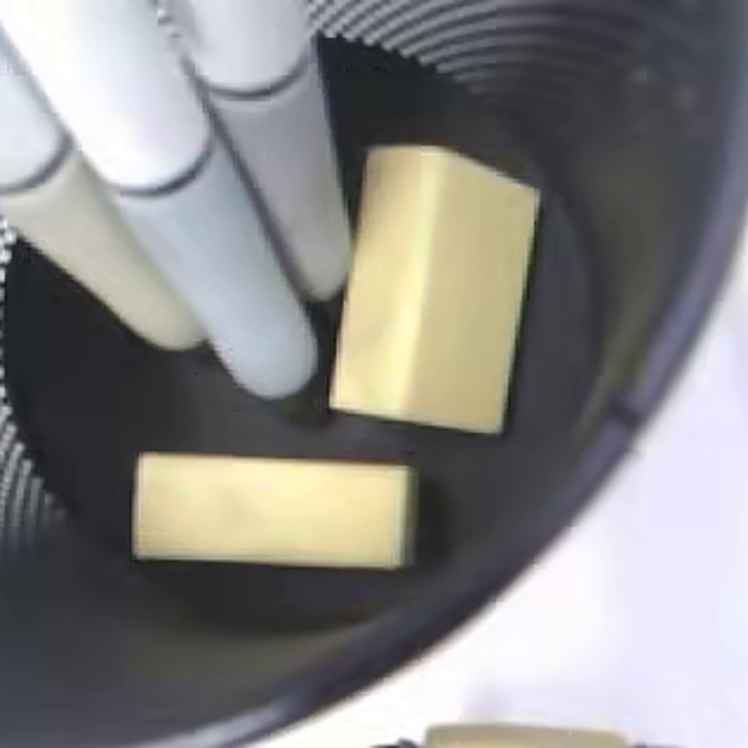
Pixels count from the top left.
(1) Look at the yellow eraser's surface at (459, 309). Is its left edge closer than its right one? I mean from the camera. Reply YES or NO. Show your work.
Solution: Normal (right, down, forward): (0.65, 0.07, -0.76)
Result: YES
